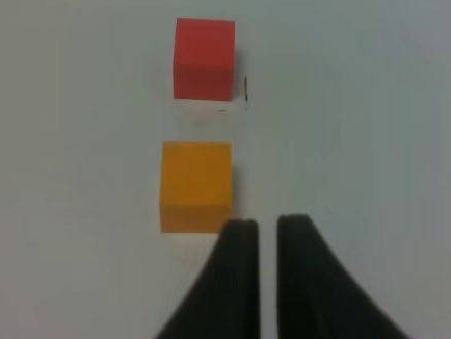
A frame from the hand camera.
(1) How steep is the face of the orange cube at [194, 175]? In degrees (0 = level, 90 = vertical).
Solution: 2 degrees
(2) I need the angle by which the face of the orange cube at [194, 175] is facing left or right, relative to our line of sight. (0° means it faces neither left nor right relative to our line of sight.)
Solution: right by 1 degree
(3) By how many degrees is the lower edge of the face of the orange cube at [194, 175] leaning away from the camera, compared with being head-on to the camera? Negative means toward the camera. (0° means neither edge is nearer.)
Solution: -29
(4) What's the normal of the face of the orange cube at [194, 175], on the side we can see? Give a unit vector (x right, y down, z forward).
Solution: [0.06, -0.49, -0.87]
